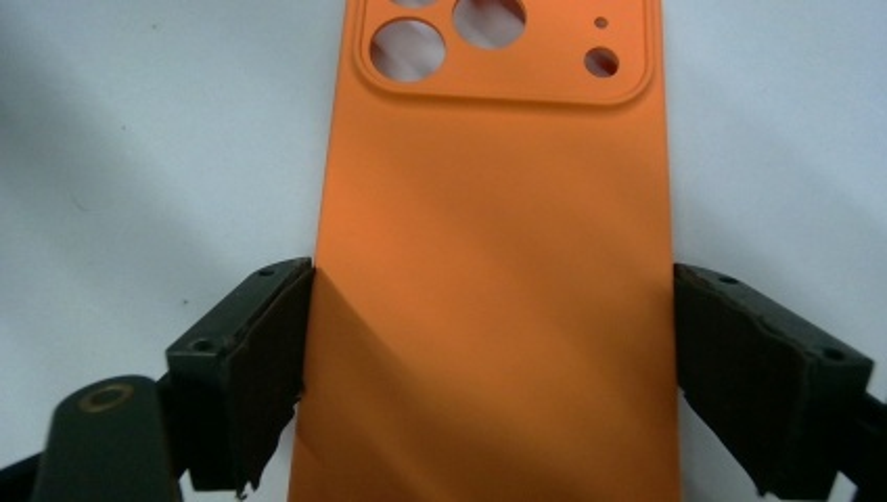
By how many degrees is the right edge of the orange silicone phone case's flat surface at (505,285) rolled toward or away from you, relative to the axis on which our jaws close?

1 degree toward

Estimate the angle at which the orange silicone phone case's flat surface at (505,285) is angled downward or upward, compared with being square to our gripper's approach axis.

28 degrees up

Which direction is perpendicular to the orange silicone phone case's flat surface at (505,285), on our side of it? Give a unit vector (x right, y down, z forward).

[-0.02, -0.18, -0.98]

